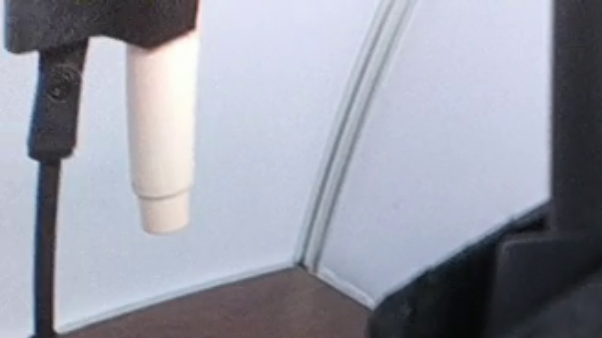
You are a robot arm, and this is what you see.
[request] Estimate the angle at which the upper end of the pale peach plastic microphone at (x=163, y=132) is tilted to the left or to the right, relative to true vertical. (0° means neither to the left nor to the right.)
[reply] Left by 13°.
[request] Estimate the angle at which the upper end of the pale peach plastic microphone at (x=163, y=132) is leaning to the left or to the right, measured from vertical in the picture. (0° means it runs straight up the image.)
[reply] Left by 1°.
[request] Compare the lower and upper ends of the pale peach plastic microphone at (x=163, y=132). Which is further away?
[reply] Lower.
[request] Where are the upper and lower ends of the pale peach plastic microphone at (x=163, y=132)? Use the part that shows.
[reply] (x=165, y=30) and (x=168, y=233)
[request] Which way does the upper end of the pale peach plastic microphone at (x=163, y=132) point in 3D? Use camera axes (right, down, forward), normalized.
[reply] x=0.04, y=-0.92, z=-0.40
